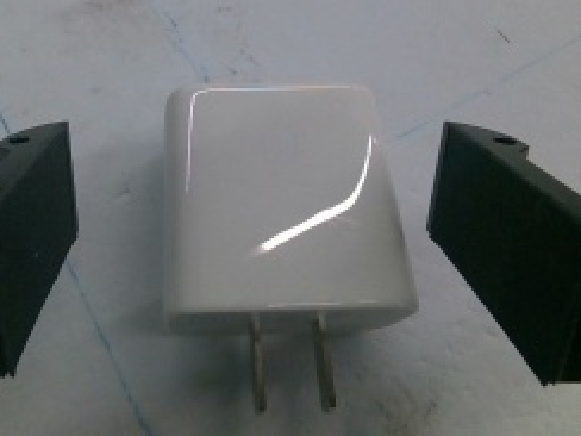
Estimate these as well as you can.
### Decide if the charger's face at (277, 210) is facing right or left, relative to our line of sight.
Right

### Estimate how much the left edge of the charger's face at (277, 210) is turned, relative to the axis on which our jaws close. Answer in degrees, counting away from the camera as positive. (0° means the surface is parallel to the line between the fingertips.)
-1

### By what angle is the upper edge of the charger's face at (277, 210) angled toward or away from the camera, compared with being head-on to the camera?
21° away

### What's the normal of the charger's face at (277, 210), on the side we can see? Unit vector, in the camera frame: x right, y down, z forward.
x=0.16, y=-0.34, z=-0.93

